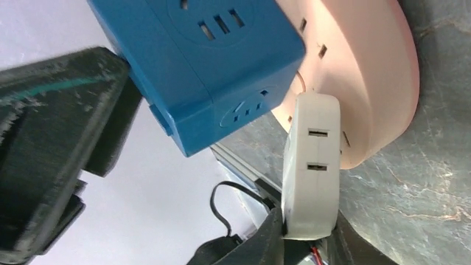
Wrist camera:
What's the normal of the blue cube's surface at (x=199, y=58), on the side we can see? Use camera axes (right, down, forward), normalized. [0.03, -0.23, -0.97]
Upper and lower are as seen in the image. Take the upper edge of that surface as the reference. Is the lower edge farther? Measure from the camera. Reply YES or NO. NO
